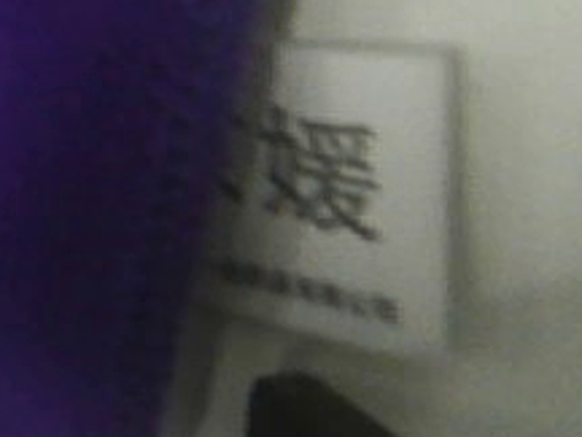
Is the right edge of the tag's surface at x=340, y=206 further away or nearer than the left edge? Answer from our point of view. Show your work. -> Normal (right, down, forward): x=-0.29, y=0.39, z=-0.88
Result: nearer
